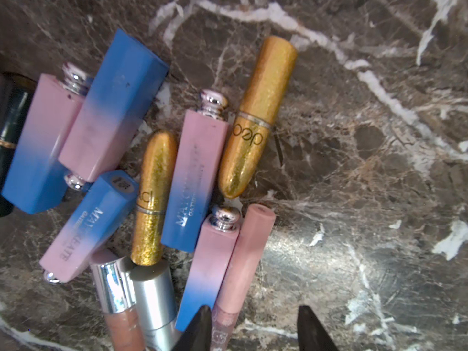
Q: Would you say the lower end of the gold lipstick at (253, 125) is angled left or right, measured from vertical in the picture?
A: left
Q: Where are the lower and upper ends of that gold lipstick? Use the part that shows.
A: (226, 197) and (284, 39)
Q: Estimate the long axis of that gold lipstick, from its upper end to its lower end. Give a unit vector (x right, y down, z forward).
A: x=-0.36, y=0.91, z=0.21
